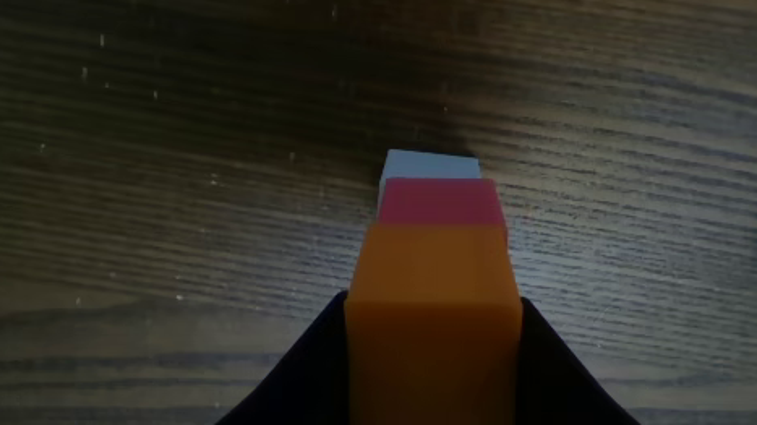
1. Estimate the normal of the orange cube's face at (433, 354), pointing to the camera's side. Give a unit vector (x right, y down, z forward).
(-0.10, 0.31, -0.95)
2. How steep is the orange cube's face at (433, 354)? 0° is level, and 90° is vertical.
5 degrees.
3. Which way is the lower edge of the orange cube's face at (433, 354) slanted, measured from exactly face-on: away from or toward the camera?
Away from the camera.
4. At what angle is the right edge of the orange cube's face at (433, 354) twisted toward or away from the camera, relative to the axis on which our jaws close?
3 degrees away from the camera.
